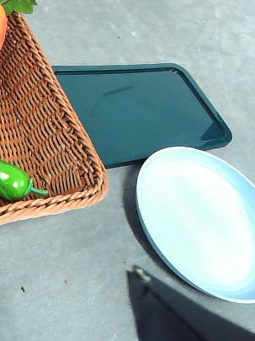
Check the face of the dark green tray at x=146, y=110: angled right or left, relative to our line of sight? Right.
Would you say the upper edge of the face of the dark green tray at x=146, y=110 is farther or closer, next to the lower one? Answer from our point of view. Farther.
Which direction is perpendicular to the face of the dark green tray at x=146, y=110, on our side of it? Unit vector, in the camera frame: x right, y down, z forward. [0.47, -0.58, -0.66]
